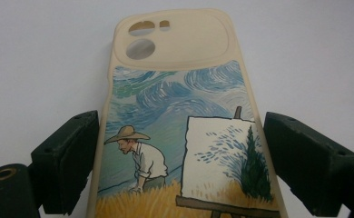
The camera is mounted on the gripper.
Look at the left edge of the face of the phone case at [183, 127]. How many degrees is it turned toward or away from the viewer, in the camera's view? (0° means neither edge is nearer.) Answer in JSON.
{"direction": "toward", "degrees": 4}

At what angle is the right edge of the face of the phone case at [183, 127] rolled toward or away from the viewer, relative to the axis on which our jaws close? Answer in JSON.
{"direction": "toward", "degrees": 1}

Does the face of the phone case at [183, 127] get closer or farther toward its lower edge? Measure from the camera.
Closer.

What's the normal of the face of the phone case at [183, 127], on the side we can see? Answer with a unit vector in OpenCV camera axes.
[0.03, -0.51, -0.86]

